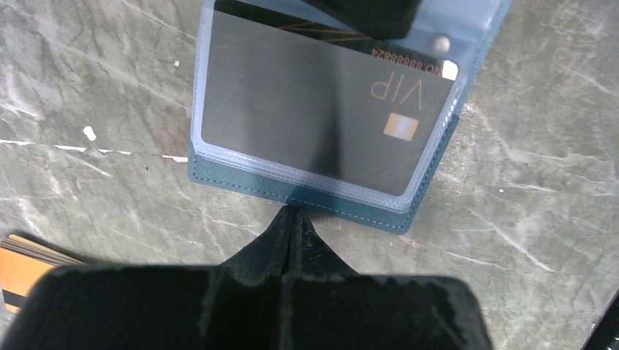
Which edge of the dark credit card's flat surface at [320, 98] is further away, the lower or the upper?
Lower
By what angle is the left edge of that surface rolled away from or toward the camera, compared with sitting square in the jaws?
Away by 8°
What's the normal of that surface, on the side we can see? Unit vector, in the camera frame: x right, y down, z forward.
[-0.15, 0.47, -0.87]
